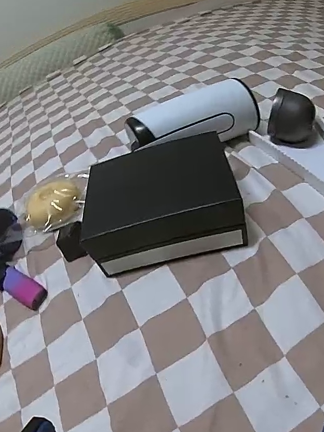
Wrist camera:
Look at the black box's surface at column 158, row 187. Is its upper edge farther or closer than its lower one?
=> Farther
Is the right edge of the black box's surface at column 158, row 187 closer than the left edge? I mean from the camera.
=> Yes
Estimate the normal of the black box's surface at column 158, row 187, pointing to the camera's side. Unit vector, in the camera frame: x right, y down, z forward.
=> (-0.28, -0.66, -0.69)
